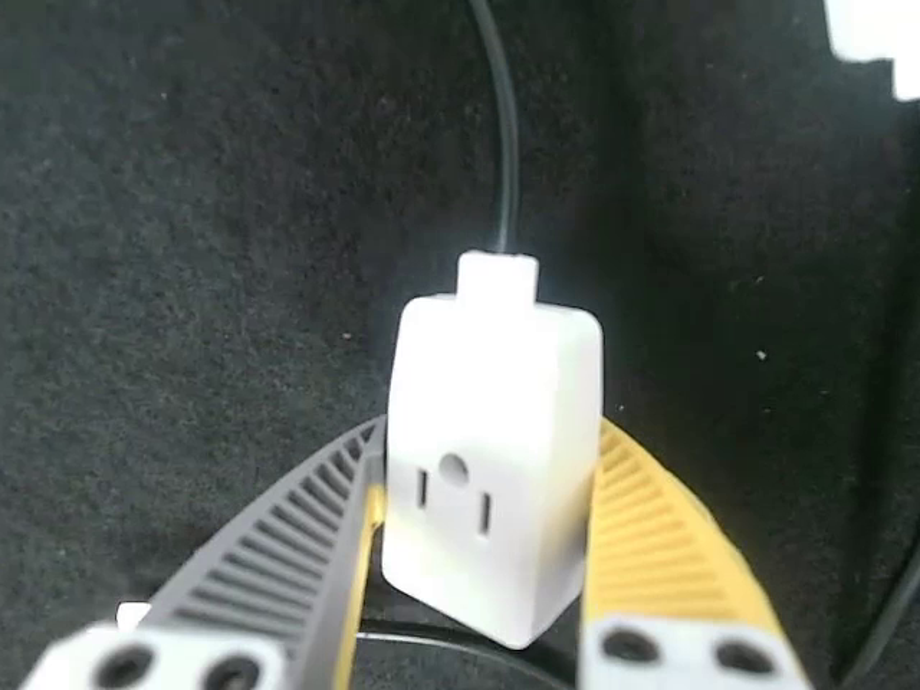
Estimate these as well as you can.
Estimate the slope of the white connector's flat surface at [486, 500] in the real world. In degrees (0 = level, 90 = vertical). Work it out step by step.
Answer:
Normal (right, down, forward): [-0.44, 0.12, -0.89]
Up: [-0.06, 0.27, -0.96]
Result: 24°
